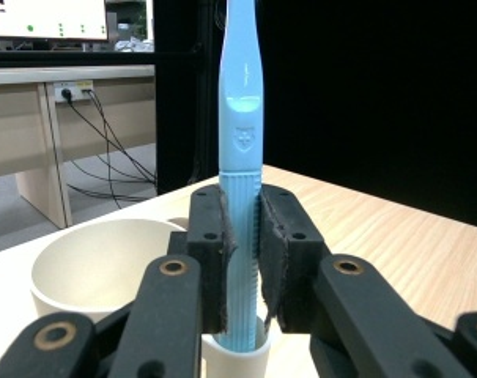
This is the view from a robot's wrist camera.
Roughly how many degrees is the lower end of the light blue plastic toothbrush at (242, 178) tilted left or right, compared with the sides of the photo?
1° right.
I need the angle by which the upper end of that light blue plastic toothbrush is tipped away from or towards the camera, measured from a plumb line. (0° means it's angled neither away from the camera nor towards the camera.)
12° away from the camera.
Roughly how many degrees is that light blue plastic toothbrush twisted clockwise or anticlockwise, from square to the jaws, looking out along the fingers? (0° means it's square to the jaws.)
2° anticlockwise.
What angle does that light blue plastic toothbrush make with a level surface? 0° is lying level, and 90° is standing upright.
77°.
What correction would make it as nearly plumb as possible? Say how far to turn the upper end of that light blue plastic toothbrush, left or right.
Turn it 5° right.
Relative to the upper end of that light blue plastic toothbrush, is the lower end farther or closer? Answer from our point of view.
Farther.
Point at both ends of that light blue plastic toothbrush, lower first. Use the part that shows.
(244, 352) and (239, 0)
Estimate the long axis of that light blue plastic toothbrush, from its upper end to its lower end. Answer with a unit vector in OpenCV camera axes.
[0.02, 0.98, 0.18]
